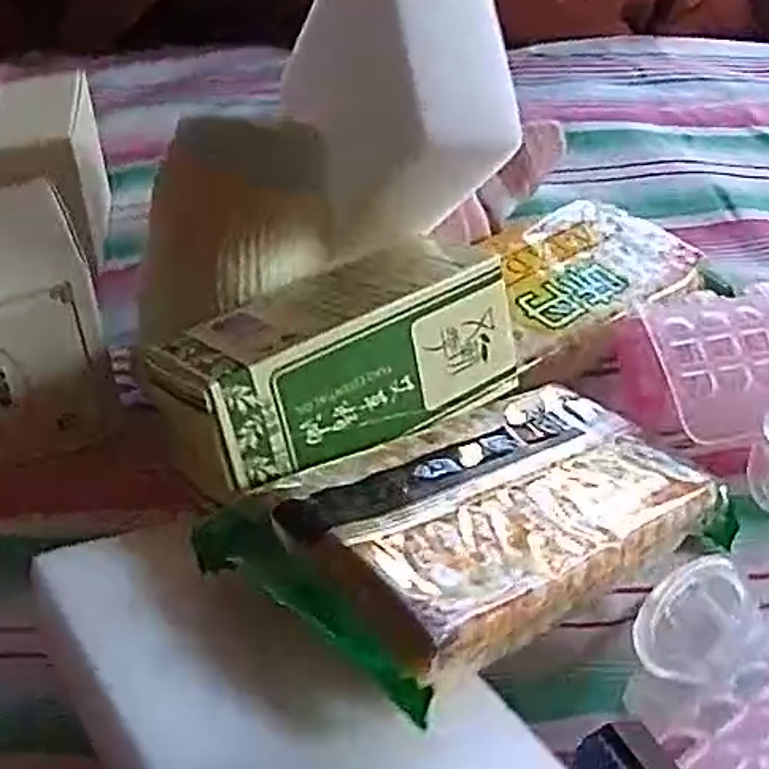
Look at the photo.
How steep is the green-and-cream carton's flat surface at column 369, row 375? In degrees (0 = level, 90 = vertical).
62 degrees
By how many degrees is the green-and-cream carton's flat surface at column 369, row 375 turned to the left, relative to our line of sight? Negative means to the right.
-35
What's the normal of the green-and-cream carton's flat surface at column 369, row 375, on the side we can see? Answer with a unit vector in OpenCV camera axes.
x=0.58, y=0.06, z=-0.81
